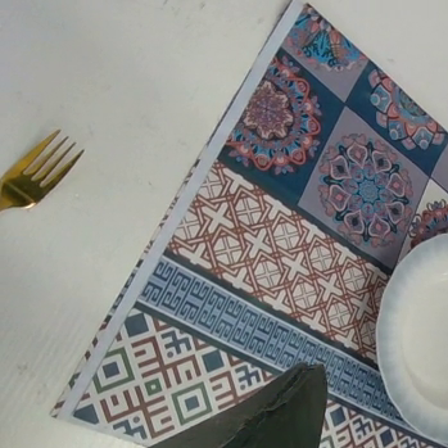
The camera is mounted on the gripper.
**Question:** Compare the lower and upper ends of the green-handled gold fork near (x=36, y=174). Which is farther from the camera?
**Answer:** The upper end.

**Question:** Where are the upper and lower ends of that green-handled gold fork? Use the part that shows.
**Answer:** (x=69, y=138) and (x=1, y=211)

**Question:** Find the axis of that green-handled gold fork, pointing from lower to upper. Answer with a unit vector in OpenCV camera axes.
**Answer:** (0.54, -0.78, 0.31)

